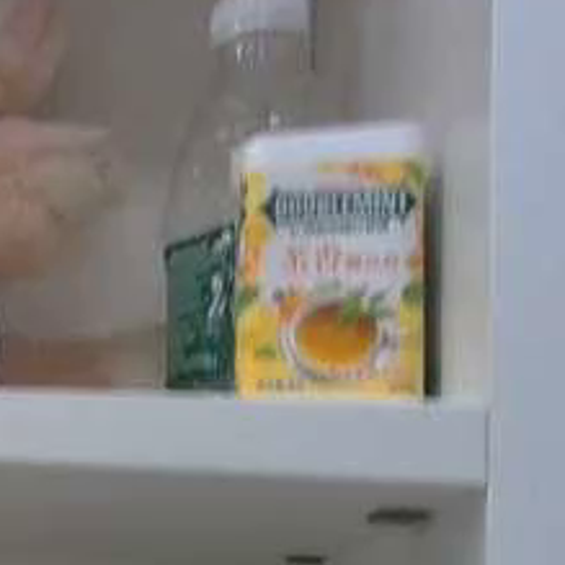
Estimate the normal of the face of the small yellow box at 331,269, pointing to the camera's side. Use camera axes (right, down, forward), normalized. x=0.06, y=-0.33, z=-0.94
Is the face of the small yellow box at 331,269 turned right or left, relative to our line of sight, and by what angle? 6° right
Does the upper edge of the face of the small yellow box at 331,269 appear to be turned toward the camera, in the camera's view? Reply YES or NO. NO
